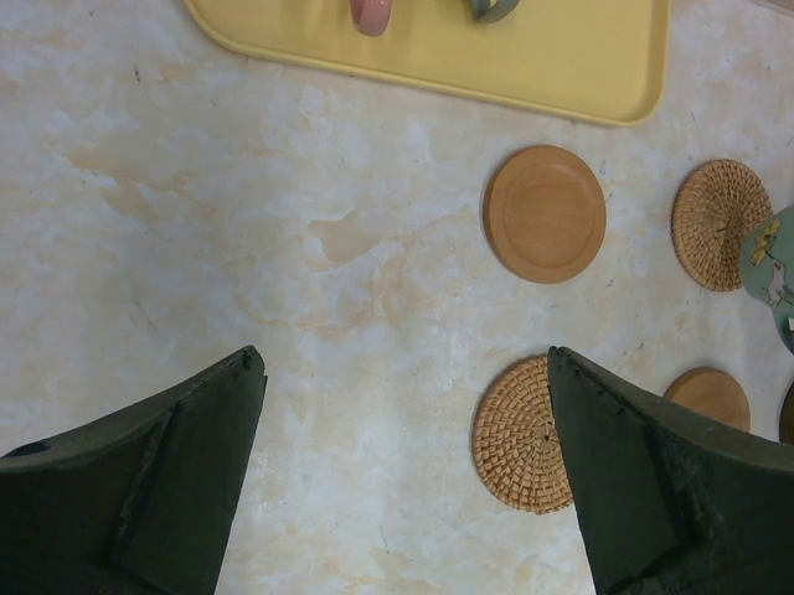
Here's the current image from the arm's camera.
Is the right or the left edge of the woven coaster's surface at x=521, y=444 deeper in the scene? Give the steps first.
Normal (right, down, forward): [0.27, 0.04, -0.96]
Result: The right edge
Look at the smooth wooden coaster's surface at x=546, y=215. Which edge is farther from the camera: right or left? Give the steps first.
Normal (right, down, forward): [0.28, 0.04, -0.96]
Result: The right edge
